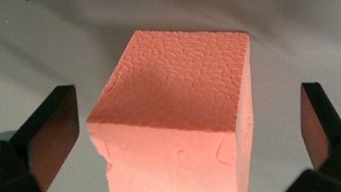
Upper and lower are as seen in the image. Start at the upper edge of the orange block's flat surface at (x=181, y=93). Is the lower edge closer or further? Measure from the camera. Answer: Closer.
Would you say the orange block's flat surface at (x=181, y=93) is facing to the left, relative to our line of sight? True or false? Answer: True.
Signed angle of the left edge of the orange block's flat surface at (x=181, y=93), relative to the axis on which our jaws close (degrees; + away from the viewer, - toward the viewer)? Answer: 5
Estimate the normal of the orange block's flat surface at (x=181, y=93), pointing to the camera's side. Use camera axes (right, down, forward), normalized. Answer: x=-0.15, y=-0.70, z=-0.70
